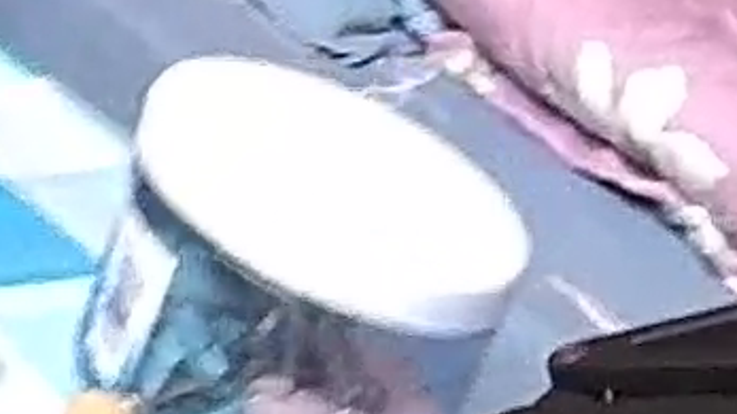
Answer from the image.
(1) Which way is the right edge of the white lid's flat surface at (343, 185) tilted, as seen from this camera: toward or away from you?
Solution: away
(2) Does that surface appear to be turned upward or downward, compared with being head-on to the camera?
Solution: up
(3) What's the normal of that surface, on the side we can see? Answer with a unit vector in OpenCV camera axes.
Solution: [0.37, -0.85, -0.37]
